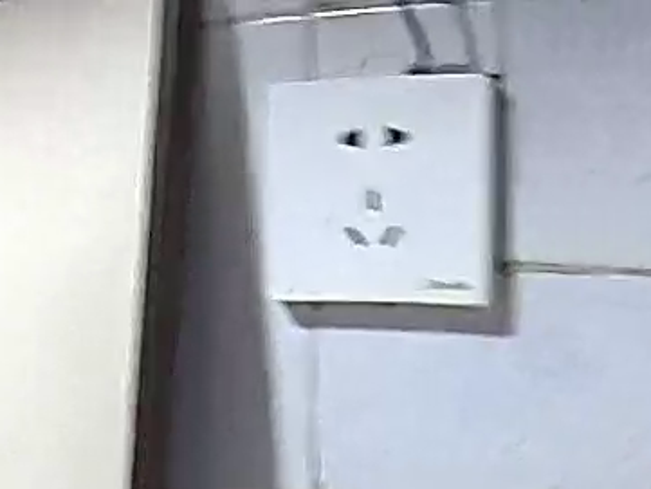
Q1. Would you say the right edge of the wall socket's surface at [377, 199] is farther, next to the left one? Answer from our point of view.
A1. No.

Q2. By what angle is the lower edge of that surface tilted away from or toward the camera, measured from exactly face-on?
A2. 11 degrees toward.

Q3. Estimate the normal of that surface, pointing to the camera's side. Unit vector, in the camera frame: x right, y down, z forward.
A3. [-0.48, -0.13, -0.87]

